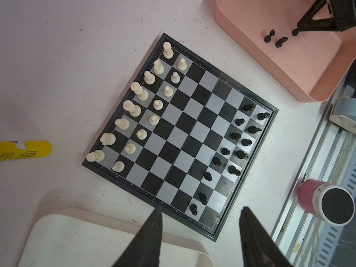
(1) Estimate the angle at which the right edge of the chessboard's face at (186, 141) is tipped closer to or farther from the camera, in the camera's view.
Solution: 3° farther from the camera
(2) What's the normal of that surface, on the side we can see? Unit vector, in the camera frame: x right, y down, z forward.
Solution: [0.00, -0.03, -1.00]
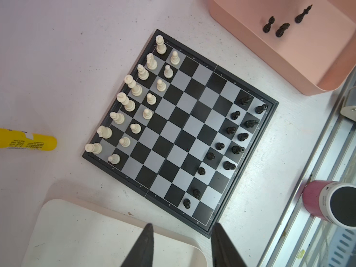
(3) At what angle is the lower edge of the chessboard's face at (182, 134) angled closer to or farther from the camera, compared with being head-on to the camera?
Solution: 7° closer to the camera
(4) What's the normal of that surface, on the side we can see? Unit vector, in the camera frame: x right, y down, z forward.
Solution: [-0.01, -0.12, -0.99]
